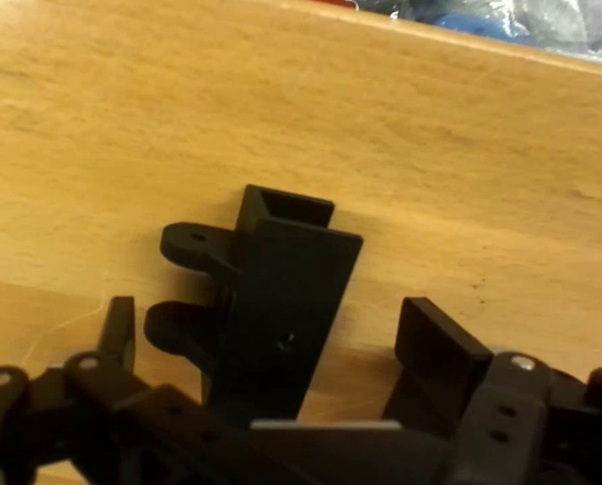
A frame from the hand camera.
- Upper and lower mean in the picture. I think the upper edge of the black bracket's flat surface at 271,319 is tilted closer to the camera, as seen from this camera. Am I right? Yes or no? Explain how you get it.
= Normal (right, down, forward): x=0.17, y=0.38, z=-0.91
Result: yes
